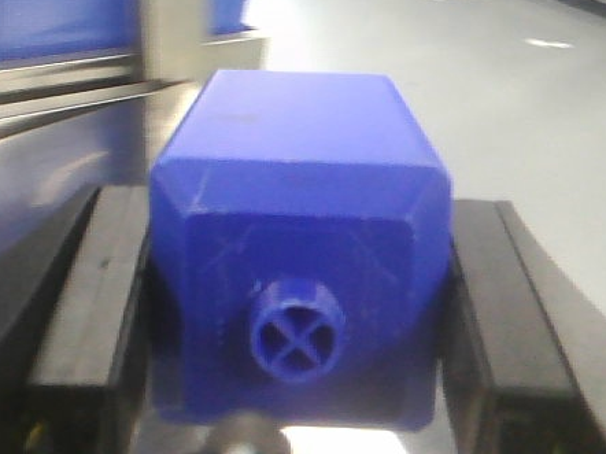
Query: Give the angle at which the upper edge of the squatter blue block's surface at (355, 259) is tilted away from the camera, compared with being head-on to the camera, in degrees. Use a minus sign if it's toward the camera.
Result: -33
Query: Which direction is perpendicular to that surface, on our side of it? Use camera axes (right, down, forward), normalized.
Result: (0.05, 0.51, -0.86)
